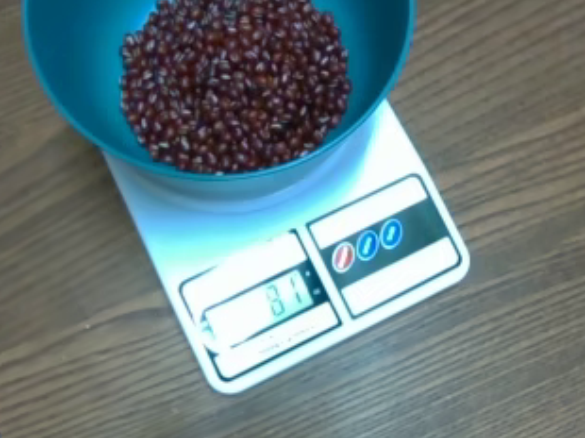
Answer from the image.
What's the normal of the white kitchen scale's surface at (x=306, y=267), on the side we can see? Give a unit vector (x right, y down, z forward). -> (0.06, -0.20, -0.98)
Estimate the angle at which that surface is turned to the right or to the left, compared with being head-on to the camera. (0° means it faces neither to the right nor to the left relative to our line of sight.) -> To the right by 4 degrees
